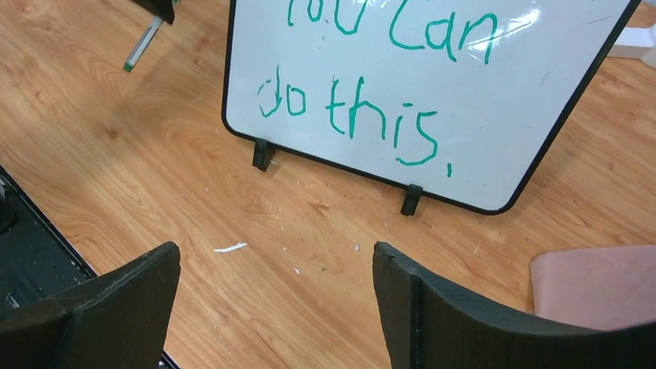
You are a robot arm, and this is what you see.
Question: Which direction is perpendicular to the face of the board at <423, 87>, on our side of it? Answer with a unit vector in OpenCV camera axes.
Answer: [-0.24, 0.43, -0.87]

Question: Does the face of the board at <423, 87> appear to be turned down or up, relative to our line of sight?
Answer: down

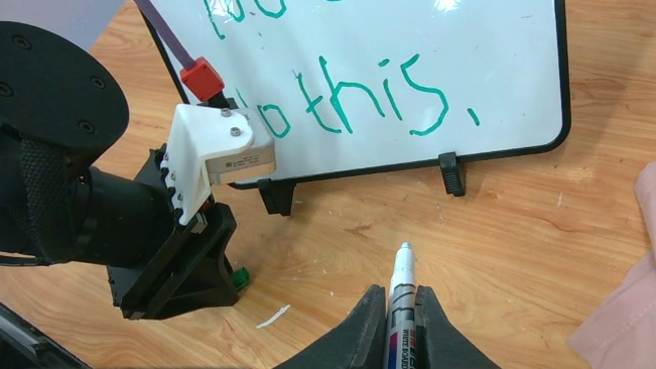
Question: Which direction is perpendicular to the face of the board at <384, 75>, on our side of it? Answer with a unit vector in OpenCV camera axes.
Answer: [-0.39, 0.43, -0.81]

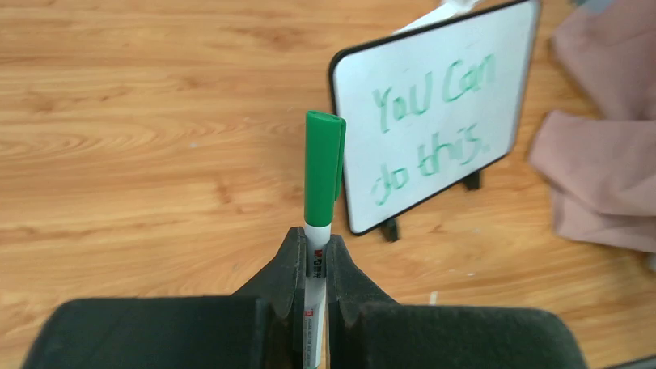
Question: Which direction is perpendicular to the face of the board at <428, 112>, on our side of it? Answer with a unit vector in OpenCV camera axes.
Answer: [0.53, 0.40, -0.75]

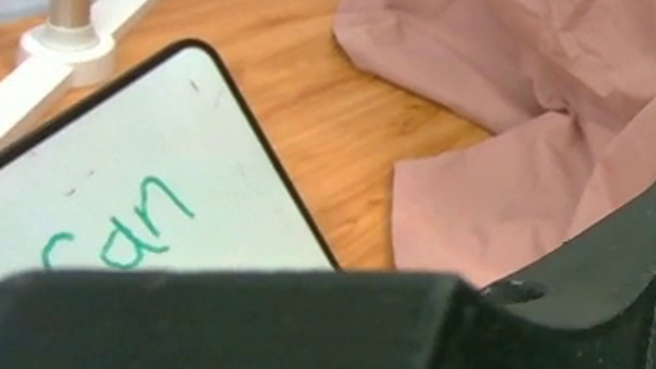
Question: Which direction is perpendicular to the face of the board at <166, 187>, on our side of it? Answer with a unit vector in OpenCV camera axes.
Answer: [0.80, -0.13, -0.58]

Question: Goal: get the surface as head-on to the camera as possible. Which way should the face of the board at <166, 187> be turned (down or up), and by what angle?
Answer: turn it 10 degrees down

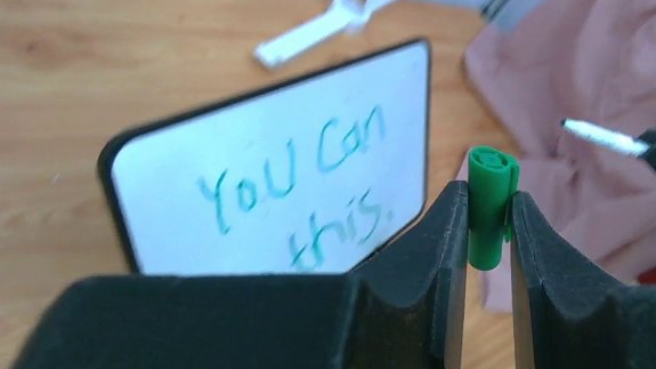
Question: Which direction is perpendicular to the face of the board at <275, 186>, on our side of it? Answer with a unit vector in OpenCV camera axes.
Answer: [0.71, 0.33, -0.62]

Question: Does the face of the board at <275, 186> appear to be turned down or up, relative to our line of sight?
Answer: down

